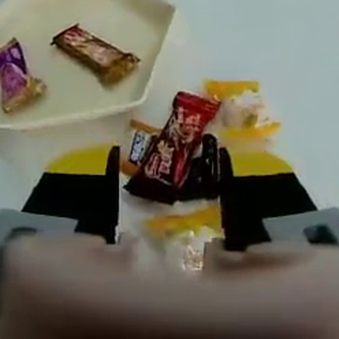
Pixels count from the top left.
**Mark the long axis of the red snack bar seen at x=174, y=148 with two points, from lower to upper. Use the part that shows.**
x=146, y=201 and x=200, y=93

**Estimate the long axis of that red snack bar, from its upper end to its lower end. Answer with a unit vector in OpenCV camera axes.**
(-0.40, 0.85, -0.34)

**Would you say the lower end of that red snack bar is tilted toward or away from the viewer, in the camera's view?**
Toward the viewer.

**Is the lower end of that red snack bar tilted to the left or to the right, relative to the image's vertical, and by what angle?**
27 degrees to the left.

